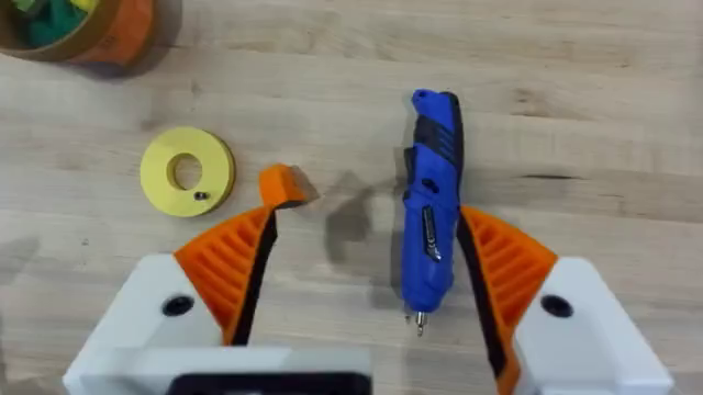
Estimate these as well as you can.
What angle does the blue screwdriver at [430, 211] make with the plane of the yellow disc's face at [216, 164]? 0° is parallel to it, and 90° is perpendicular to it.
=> 2°
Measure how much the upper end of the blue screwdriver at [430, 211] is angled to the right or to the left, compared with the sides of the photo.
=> to the right by 5°
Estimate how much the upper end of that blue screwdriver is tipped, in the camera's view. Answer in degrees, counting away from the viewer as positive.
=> 0
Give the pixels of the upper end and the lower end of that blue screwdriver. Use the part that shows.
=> [441, 90] and [418, 335]
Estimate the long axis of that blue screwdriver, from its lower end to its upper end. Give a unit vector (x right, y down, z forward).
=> [0.10, -0.99, 0.02]
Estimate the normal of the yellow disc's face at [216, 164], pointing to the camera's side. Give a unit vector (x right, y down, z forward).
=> [-0.06, 0.01, -1.00]
